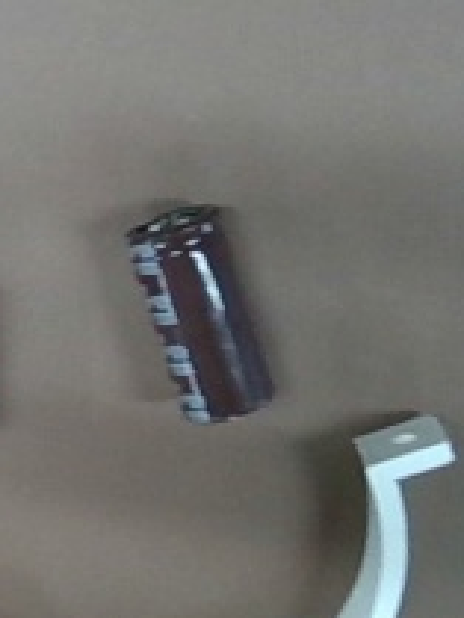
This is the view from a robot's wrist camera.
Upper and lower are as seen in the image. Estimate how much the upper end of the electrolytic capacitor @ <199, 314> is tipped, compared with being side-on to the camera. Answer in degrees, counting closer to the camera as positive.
12
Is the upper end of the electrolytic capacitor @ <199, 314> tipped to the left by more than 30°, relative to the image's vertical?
Nope
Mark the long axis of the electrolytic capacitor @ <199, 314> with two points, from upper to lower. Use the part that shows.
<167, 212> and <232, 417>
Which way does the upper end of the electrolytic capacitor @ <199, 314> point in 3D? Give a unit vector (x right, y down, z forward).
[-0.28, -0.93, -0.21]
